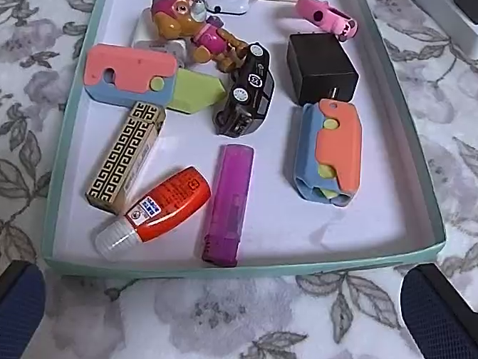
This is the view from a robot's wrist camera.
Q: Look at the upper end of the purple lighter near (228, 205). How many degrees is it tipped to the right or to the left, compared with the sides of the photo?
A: 11° to the right
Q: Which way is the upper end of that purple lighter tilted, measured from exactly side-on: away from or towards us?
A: away from us
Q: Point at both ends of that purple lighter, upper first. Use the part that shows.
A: (240, 144) and (216, 265)
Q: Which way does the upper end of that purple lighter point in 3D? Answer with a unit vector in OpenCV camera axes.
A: x=0.16, y=-0.84, z=0.53
